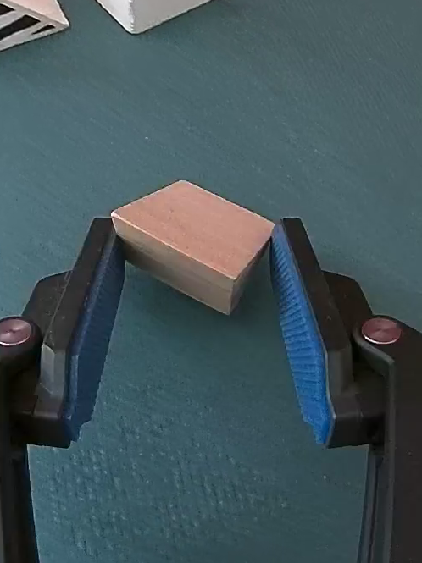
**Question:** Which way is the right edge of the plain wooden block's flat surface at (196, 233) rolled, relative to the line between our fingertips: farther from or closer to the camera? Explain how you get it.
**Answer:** Normal (right, down, forward): [0.17, -0.64, -0.75]
Line between the fingertips: [1.00, 0.00, 0.03]
Result: farther

